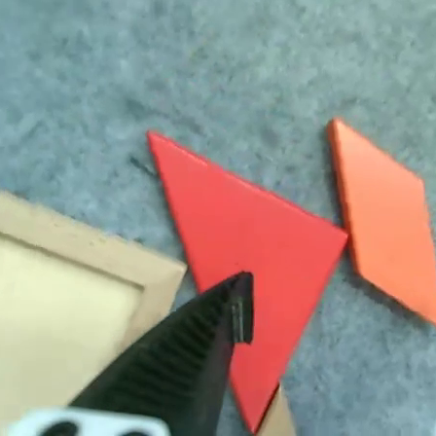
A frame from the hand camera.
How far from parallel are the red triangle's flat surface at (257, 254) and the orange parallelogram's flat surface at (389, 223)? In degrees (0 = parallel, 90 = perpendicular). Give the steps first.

Normal (right, down, forward): [-0.07, 0.06, -1.00]
Other normal: [0.01, 0.02, -1.00]
Result: 5°

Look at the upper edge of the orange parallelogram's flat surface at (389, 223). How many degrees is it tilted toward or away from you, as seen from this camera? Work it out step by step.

Normal (right, down, forward): [0.01, 0.02, -1.00]
Result: 2° toward me

